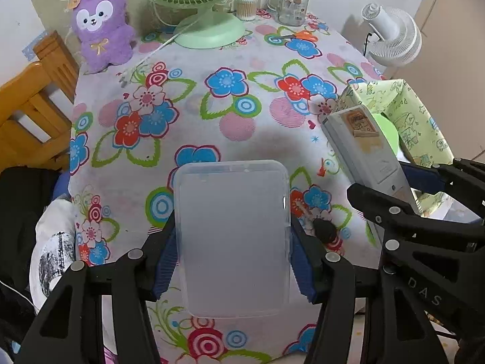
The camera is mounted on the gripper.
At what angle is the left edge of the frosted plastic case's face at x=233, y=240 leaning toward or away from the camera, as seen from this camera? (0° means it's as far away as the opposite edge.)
Toward by 1°.
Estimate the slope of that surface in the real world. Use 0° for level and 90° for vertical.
13°.
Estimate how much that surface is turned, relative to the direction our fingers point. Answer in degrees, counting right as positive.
0
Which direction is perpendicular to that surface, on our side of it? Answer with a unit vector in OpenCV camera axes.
[0.06, -0.10, -0.99]
